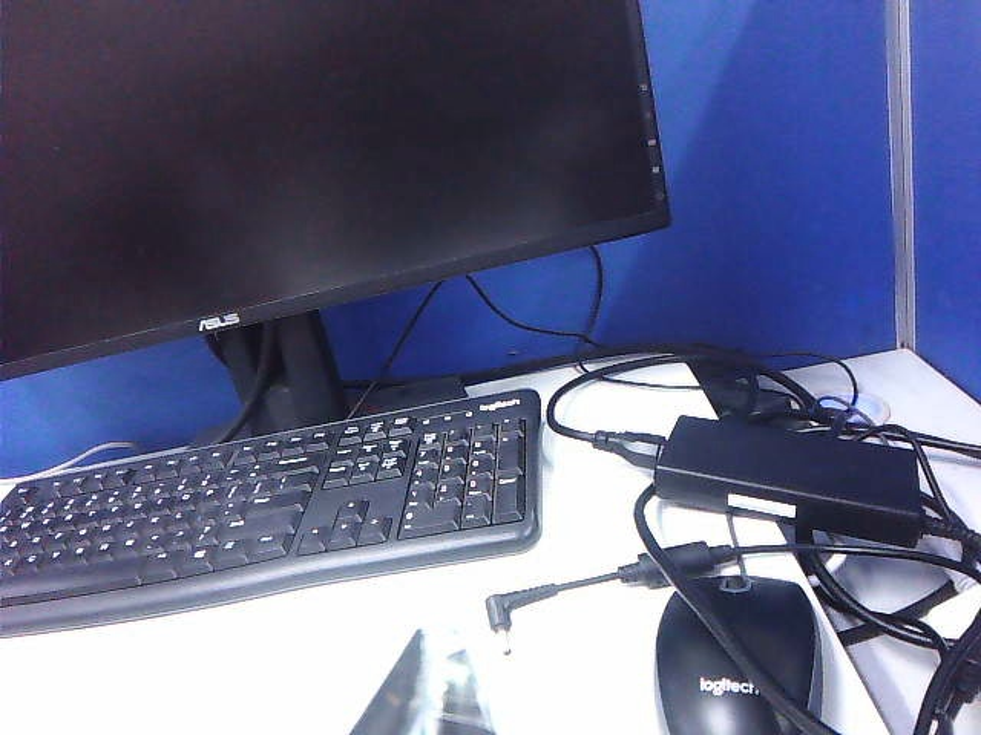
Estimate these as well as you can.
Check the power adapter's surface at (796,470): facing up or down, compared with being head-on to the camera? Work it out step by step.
Normal (right, down, forward): (-0.12, -0.89, -0.45)
Result: up
